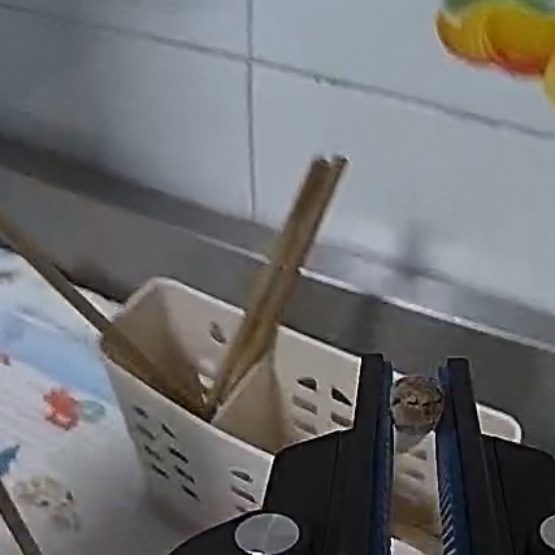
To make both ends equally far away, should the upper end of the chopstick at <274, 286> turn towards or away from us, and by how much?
turn it 34 deg away from us
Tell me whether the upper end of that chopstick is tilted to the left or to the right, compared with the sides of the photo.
right
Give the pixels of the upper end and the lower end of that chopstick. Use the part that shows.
<335, 154> and <215, 418>
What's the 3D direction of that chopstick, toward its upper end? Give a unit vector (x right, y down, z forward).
[0.35, -0.77, -0.53]
